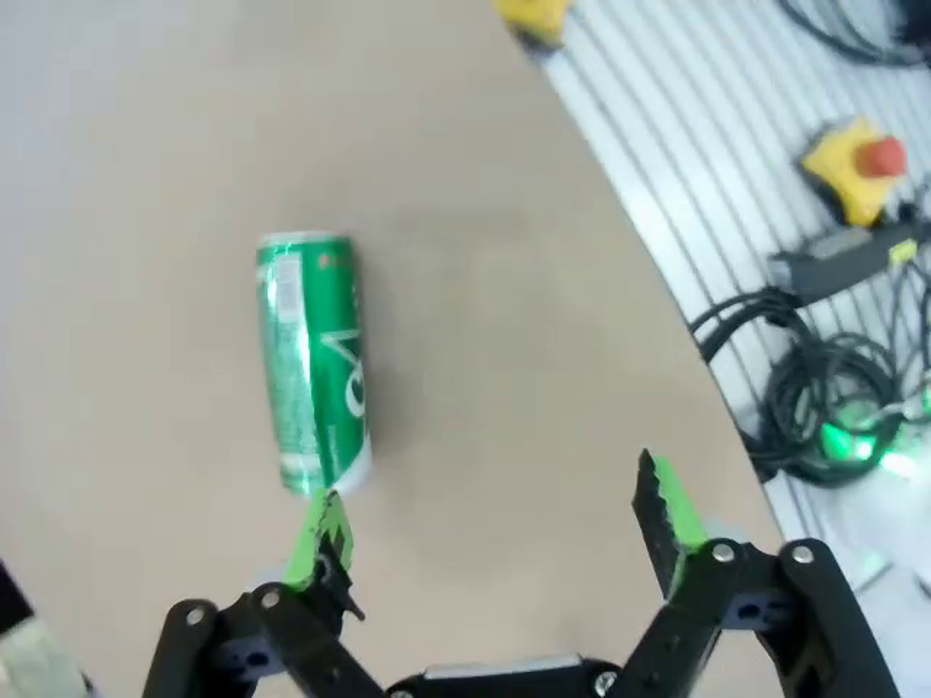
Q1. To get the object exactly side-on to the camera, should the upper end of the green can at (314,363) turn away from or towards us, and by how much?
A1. turn it 7° away from us

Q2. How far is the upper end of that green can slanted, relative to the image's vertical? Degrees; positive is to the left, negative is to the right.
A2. 5

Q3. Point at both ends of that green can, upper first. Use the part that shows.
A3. (306,231) and (329,494)

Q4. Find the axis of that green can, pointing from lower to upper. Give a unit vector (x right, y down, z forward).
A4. [-0.05, -0.99, -0.11]

